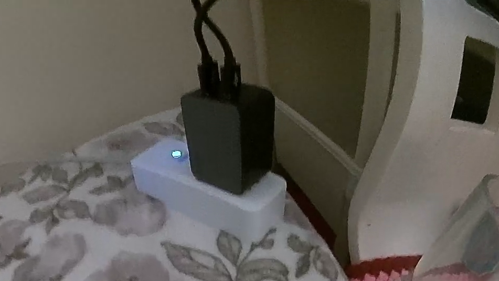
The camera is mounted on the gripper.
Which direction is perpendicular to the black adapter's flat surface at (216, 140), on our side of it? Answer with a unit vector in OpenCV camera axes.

(-0.50, 0.40, -0.77)

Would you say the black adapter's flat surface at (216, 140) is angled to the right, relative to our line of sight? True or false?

false

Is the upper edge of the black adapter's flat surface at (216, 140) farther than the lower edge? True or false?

false

